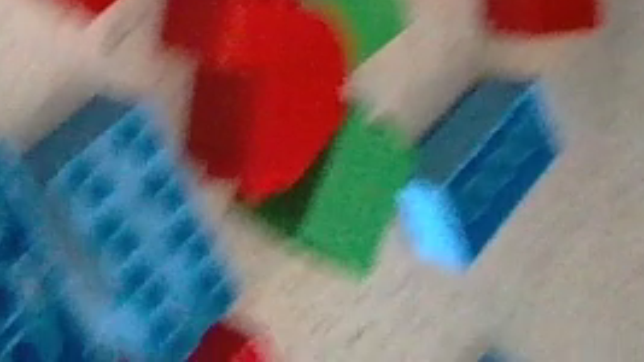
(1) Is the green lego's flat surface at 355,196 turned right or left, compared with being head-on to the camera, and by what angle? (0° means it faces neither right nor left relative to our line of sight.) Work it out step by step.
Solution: Normal (right, down, forward): (0.67, 0.19, -0.71)
Result: right by 45 degrees
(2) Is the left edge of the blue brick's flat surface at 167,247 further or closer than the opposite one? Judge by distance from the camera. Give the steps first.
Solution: Normal (right, down, forward): (0.65, 0.19, -0.73)
Result: closer
